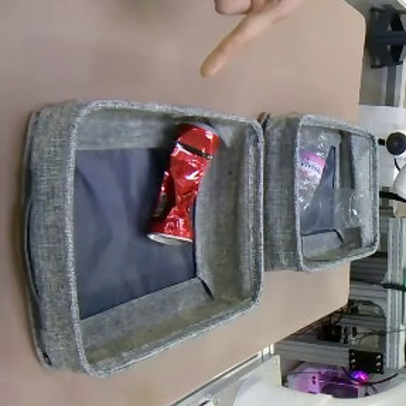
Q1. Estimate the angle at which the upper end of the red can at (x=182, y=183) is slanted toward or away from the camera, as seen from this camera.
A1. Away by 11°

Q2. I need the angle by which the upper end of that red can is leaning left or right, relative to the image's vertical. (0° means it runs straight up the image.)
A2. Right by 18°

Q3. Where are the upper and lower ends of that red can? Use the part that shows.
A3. (x=203, y=124) and (x=164, y=243)

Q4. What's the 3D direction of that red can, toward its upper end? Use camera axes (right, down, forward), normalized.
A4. [0.29, -0.94, 0.17]

